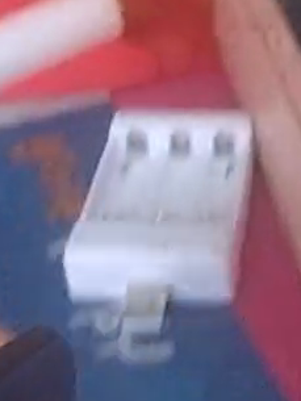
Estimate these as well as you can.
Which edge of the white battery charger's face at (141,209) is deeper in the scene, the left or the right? Left.
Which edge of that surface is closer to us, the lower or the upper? Lower.
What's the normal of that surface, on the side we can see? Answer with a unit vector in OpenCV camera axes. (-0.08, -0.84, -0.54)
